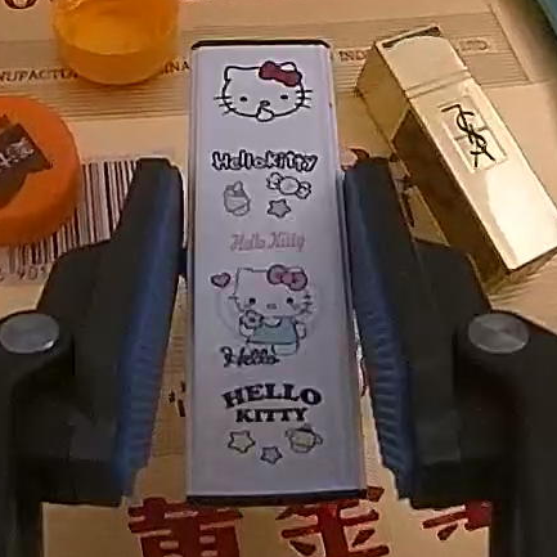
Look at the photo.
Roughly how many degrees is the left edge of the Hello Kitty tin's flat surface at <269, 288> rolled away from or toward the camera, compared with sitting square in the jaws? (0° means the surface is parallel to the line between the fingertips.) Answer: Toward the camera by 5 degrees.
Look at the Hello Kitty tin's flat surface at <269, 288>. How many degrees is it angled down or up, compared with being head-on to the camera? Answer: Up by 13 degrees.
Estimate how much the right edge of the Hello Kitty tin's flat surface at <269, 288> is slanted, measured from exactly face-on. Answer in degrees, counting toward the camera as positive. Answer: -6
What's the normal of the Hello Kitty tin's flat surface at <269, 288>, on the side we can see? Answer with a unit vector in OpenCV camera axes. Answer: [0.12, -0.24, -0.96]
